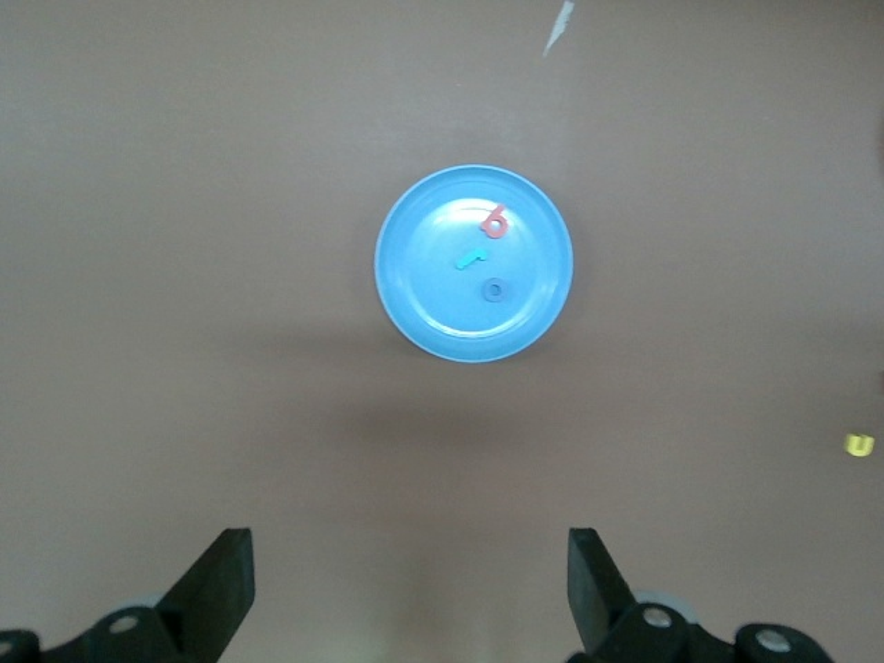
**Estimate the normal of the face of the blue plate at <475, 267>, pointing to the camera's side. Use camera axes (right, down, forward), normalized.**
x=0.02, y=0.17, z=-0.98

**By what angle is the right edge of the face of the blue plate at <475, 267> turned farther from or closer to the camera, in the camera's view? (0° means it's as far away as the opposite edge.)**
5° farther from the camera

